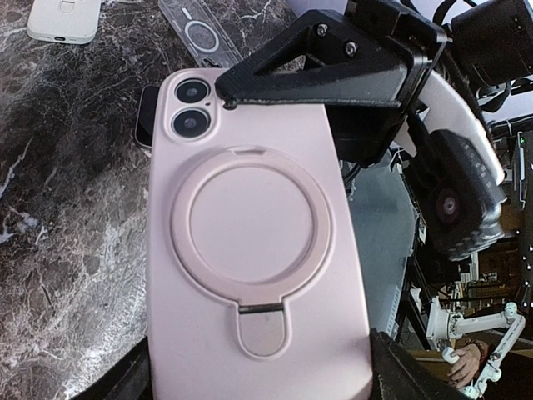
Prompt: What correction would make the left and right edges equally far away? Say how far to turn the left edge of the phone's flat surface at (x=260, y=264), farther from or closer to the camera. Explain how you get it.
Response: Normal (right, down, forward): x=0.11, y=-0.35, z=-0.93
Result: Turn it farther from the camera by 5 degrees.

